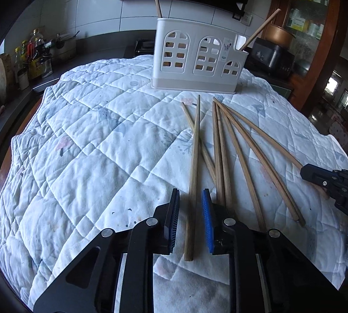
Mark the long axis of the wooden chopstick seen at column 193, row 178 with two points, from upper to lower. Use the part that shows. column 198, row 94 and column 188, row 261
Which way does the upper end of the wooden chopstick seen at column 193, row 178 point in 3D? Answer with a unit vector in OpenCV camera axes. (0.14, -0.76, 0.63)
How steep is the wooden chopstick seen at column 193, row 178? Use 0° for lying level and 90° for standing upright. 1 degree
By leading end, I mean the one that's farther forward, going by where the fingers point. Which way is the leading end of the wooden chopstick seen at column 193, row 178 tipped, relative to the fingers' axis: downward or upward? Up
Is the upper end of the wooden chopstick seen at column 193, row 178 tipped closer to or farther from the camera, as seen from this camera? Farther
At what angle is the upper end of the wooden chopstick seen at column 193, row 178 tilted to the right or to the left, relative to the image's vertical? Right by 4 degrees
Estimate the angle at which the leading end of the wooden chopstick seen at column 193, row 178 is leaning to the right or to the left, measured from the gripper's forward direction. Right by 5 degrees
